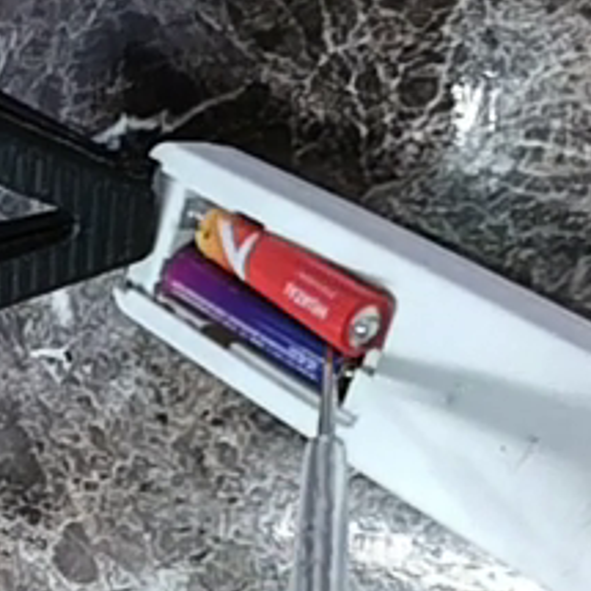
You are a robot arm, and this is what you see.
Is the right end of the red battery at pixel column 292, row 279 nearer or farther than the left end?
nearer
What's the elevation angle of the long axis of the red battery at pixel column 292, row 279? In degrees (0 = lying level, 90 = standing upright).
5°
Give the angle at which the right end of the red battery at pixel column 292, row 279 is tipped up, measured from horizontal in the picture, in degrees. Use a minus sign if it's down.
-32
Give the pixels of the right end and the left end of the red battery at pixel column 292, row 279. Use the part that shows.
column 383, row 337 and column 201, row 221
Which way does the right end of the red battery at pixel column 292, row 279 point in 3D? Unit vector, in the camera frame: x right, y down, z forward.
x=0.68, y=0.44, z=-0.58
